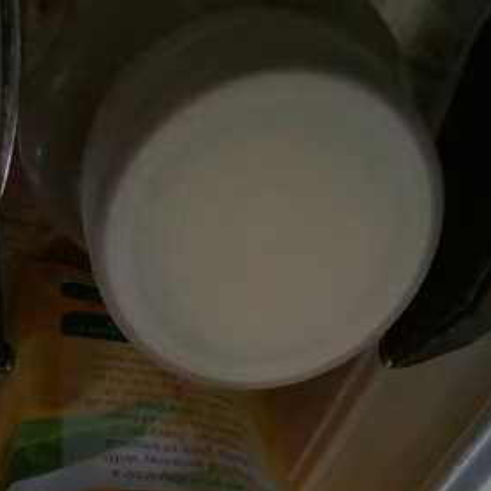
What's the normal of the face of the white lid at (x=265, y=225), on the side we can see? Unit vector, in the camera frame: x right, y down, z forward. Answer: x=0.23, y=0.40, z=-0.89
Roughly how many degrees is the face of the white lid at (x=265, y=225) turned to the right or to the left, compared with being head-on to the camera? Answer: Right by 16°
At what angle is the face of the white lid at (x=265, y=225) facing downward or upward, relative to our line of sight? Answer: Down by 23°
